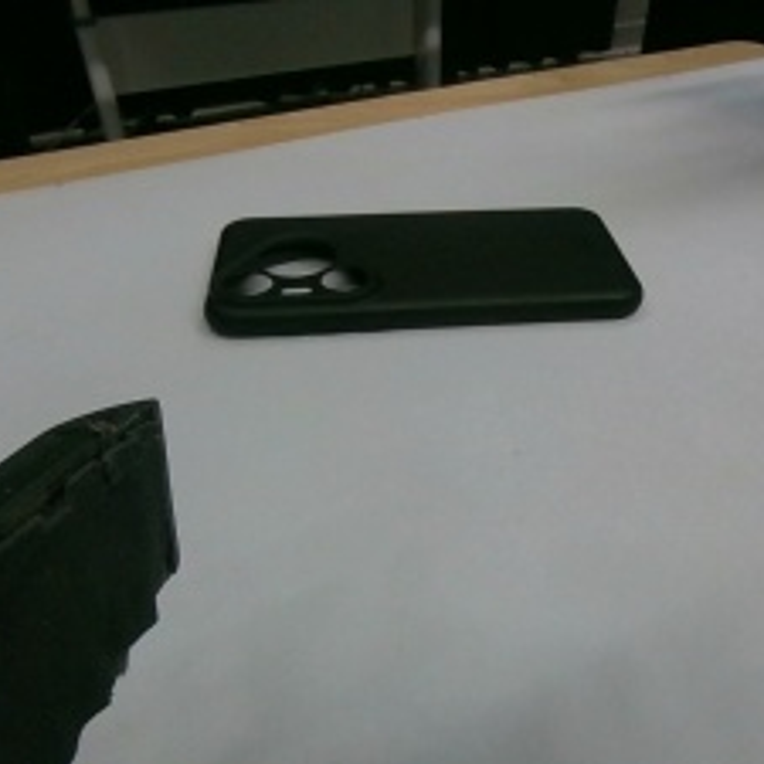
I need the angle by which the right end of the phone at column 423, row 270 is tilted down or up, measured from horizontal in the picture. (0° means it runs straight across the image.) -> Up by 3 degrees
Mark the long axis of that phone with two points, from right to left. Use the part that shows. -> column 640, row 260 and column 201, row 281
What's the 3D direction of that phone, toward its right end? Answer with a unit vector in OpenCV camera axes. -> (1.00, -0.07, 0.04)
